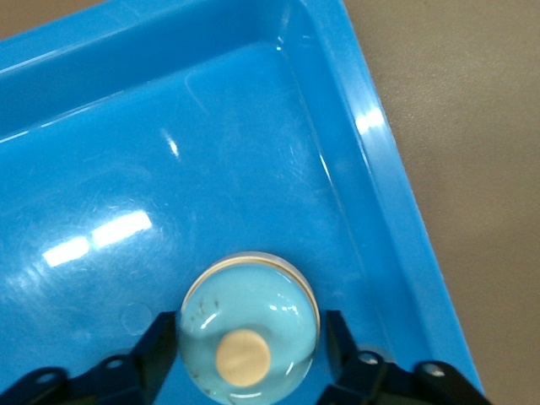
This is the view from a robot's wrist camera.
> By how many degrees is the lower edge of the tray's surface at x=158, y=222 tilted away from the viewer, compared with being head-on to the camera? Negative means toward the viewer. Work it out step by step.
Normal (right, down, forward): x=-0.04, y=0.01, z=-1.00
Result: 4
